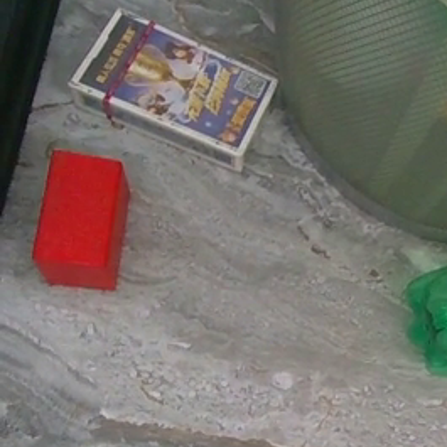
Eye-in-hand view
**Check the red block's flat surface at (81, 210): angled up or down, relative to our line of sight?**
up

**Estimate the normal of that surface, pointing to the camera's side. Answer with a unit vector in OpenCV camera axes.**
(0.02, -0.47, -0.88)

